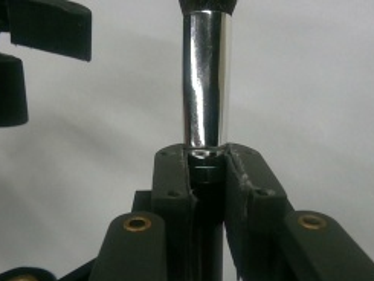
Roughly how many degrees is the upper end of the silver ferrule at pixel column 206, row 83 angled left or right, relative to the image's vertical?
2 degrees right.
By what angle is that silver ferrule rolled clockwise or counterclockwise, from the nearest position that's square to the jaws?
0 degrees.
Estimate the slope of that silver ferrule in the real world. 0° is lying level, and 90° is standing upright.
37 degrees.
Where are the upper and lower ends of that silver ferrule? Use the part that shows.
column 208, row 11 and column 204, row 147
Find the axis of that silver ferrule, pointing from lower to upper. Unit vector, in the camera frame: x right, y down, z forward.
(0.02, -0.99, -0.11)
